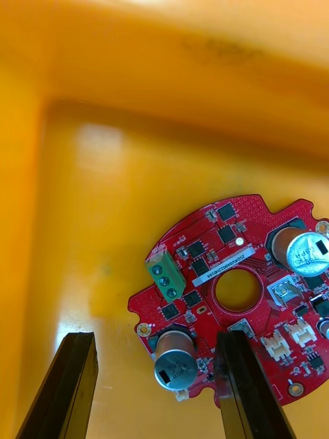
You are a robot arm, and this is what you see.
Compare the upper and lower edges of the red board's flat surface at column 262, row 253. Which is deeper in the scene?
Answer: Lower.
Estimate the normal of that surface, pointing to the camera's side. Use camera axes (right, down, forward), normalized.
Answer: x=-0.02, y=0.12, z=-0.99
